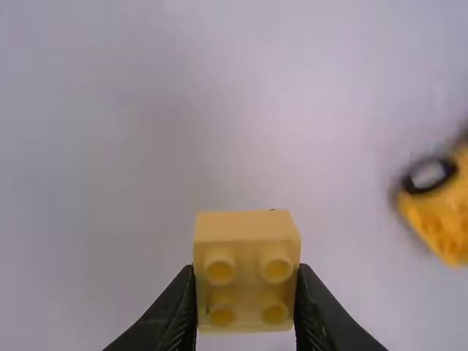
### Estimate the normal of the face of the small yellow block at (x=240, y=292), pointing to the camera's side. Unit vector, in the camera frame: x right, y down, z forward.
x=-0.03, y=0.35, z=-0.94

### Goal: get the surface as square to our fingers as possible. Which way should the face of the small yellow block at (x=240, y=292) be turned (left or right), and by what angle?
0 degrees.

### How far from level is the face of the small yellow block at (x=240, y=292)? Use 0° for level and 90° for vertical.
8 degrees.

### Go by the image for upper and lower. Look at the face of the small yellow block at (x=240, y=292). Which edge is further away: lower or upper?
Lower.

